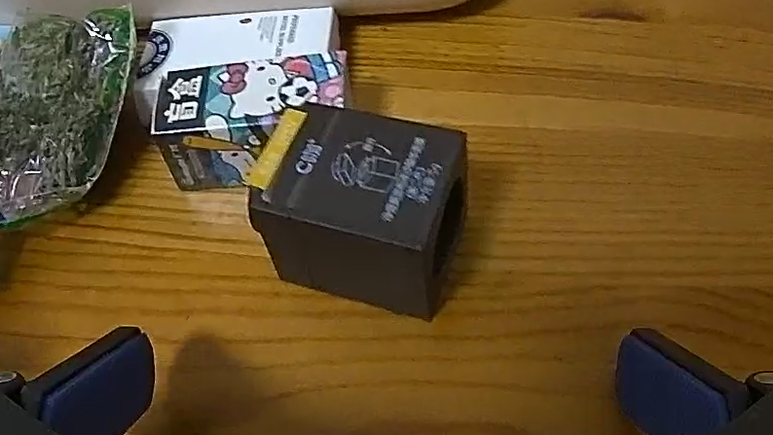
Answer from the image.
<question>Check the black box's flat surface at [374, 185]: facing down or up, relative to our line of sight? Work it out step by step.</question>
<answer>Normal (right, down, forward): [-0.08, -0.54, -0.84]
Result: Up</answer>
